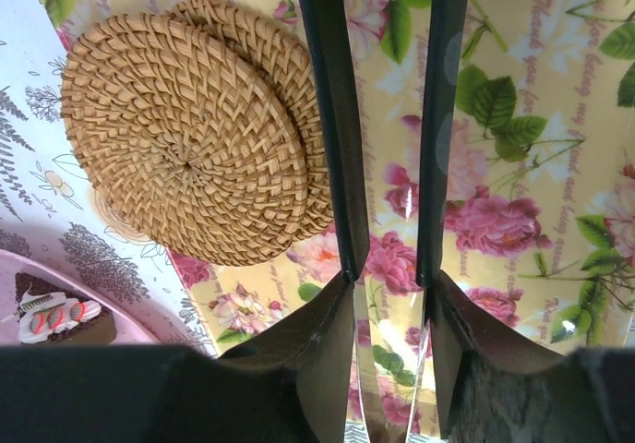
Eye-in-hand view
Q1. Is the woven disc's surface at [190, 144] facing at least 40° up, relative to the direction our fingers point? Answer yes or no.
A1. No.

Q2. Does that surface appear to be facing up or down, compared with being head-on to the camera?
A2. Down.

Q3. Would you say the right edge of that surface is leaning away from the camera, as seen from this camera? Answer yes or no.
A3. No.

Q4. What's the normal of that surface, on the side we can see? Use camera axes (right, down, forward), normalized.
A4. x=-0.35, y=0.51, z=-0.78

